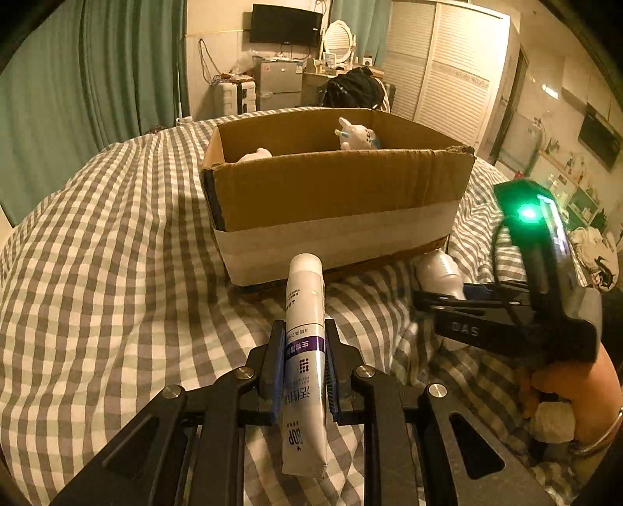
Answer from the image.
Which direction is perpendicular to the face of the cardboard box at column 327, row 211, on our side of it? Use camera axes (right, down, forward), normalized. [0.29, 0.64, -0.71]
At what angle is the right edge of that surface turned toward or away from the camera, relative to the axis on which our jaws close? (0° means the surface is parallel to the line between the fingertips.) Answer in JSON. {"direction": "away", "degrees": 15}
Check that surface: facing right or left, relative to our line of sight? right
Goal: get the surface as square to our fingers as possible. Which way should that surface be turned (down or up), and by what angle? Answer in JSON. {"turn": "up", "degrees": 29}
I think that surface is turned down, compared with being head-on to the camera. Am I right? yes
